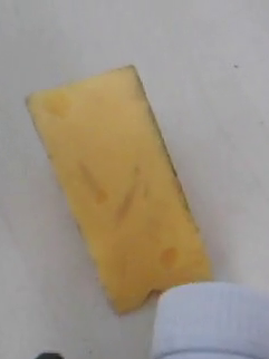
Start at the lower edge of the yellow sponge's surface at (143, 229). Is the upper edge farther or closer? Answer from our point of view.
closer
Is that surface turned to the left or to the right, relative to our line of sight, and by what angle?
6 deg to the right
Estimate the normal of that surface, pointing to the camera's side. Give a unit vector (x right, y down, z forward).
[0.09, 0.13, -0.99]
